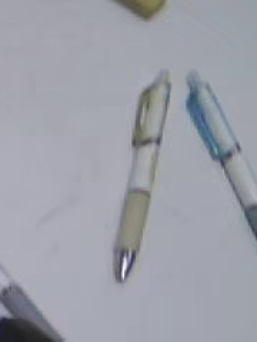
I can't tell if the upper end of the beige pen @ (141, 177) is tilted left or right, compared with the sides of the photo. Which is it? right
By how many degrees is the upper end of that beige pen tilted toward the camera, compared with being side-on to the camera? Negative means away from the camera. -37
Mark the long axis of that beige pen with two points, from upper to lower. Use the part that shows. (160, 70) and (122, 282)
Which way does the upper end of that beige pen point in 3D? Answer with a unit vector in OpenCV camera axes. [0.14, -0.80, 0.59]
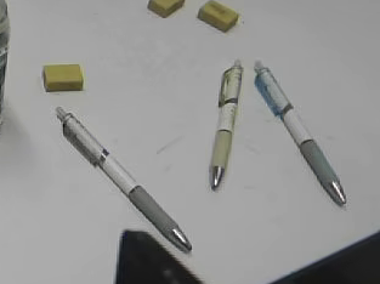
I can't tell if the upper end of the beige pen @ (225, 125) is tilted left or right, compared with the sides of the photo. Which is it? right
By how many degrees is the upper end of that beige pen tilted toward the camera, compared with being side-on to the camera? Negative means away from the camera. -48
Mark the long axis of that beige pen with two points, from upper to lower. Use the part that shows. (235, 59) and (215, 190)
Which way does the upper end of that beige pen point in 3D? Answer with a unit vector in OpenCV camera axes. [0.14, -0.69, 0.71]
